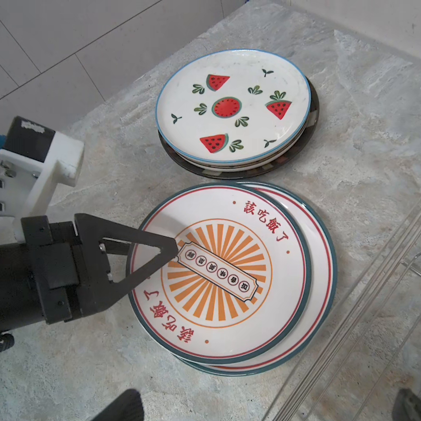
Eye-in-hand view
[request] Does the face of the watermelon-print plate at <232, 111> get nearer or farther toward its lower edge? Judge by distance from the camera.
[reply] nearer
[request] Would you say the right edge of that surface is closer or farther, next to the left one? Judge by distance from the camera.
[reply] closer
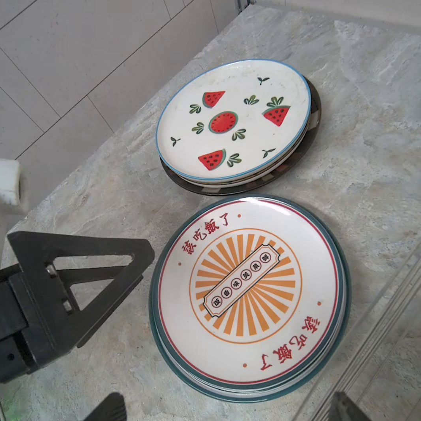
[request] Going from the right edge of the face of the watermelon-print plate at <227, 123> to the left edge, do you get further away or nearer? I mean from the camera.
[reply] further away
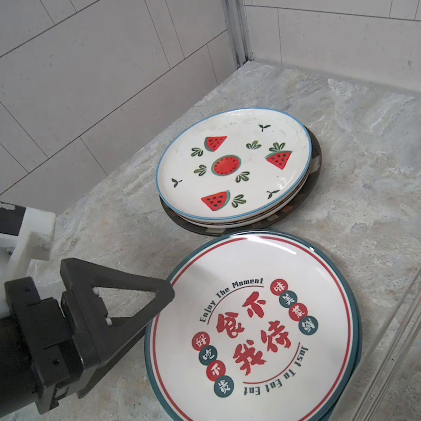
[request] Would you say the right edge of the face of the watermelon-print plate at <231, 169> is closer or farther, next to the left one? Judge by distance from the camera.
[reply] closer
